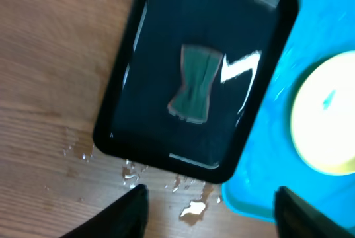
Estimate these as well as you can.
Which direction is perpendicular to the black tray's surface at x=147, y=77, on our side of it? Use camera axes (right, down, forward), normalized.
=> (-0.01, 0.19, -0.98)
